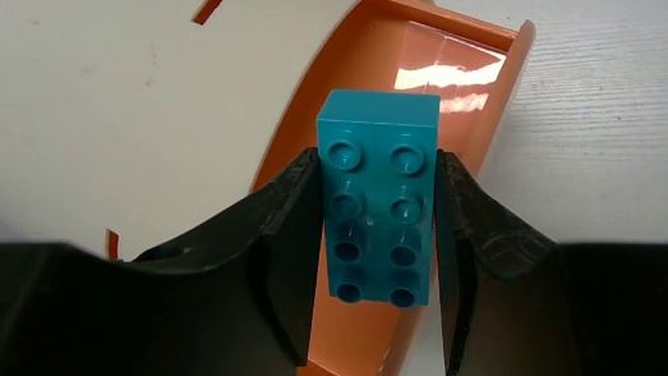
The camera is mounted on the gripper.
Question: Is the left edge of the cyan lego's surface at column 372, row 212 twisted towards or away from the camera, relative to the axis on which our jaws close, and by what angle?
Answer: Away from the camera by 1°

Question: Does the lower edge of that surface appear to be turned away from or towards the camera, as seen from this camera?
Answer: Away from the camera

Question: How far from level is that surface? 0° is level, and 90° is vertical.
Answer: 29°

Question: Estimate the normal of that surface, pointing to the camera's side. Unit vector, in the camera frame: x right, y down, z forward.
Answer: x=-0.15, y=0.50, z=-0.85

